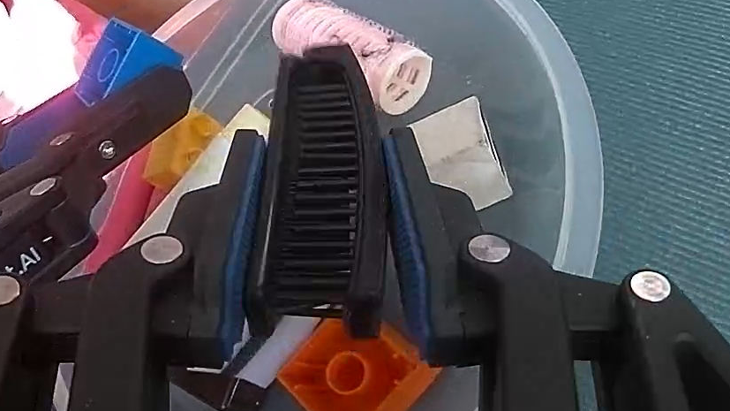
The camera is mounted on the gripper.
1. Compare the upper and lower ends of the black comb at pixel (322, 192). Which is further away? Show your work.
Ends: lower (319, 337); upper (324, 46)
Axis, upper to lower (right, down, forward): x=0.04, y=0.86, z=-0.50
Result: Upper
